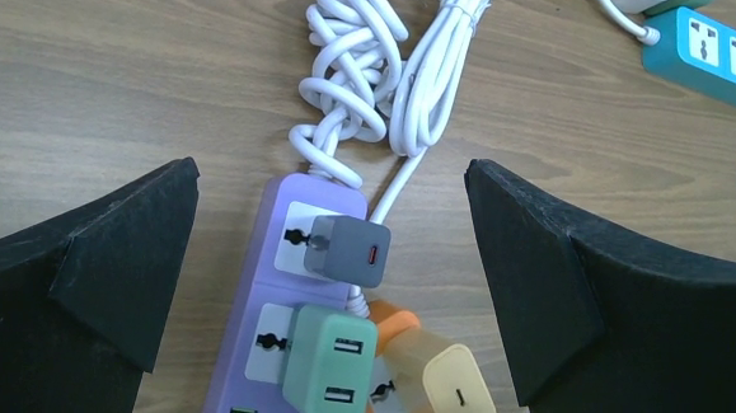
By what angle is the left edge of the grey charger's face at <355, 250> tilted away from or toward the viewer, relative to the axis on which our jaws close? 17 degrees toward the viewer.
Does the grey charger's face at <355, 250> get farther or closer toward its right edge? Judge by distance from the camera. Farther.
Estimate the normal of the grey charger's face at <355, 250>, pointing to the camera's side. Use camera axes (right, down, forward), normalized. [0.31, 0.04, -0.95]
